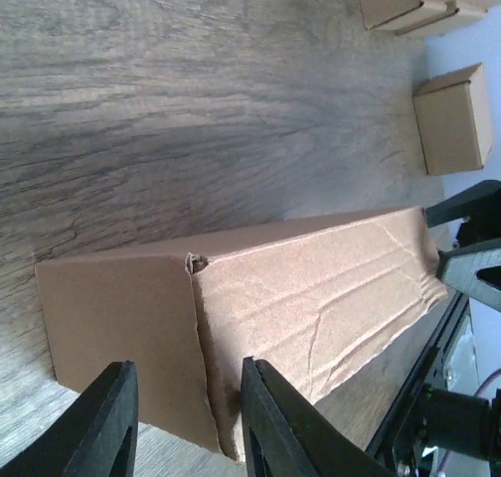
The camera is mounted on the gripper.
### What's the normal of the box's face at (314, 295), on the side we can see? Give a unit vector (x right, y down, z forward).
x=0.76, y=-0.17, z=-0.63

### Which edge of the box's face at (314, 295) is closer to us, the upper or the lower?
The lower edge

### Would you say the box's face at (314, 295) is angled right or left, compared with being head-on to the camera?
Right

